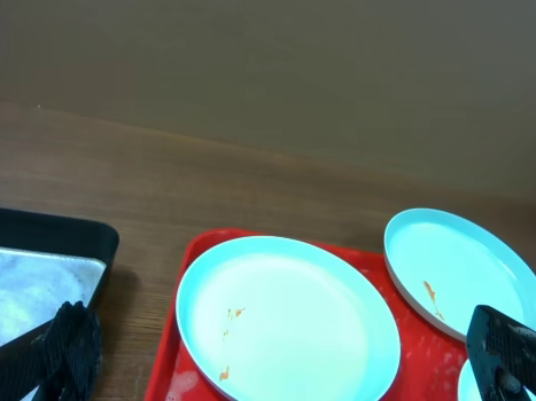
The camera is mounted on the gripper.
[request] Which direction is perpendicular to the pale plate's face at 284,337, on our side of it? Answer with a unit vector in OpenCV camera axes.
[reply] (0.22, -0.82, -0.53)
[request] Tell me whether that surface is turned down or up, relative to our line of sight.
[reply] up
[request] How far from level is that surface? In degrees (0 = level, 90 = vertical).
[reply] 2 deg
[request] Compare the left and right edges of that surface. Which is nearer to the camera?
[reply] left
